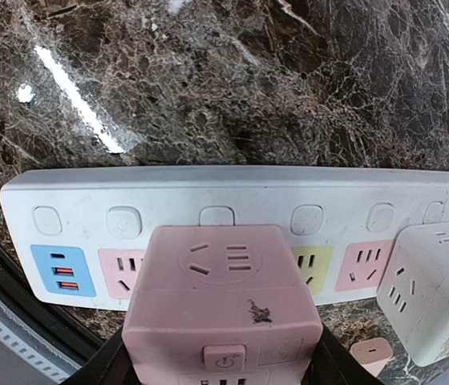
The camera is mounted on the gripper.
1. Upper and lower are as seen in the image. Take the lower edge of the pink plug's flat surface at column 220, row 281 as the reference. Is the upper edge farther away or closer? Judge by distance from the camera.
Farther away
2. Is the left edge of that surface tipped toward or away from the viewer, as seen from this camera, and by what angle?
0°
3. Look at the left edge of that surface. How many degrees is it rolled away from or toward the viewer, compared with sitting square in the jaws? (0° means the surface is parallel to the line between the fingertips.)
Toward the viewer by 1°
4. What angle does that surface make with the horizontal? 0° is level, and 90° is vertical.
88°
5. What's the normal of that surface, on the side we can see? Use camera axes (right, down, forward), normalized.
(0.01, -0.92, -0.40)
